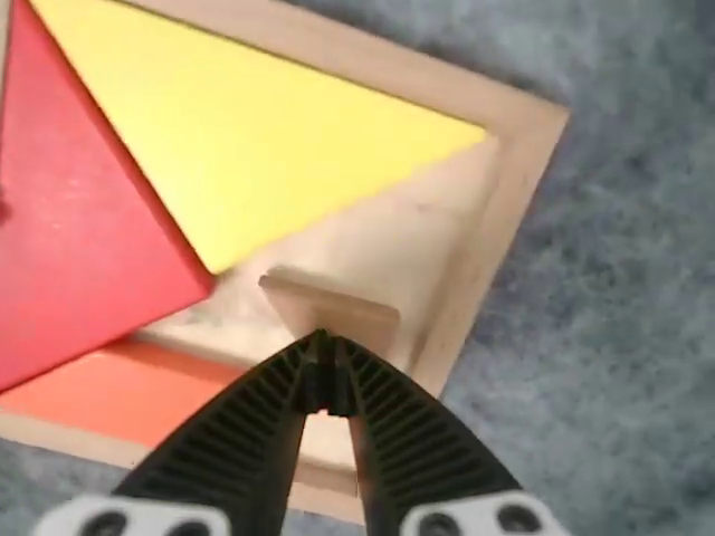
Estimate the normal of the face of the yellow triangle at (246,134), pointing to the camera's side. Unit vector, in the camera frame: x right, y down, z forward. [-0.01, 0.34, -0.94]
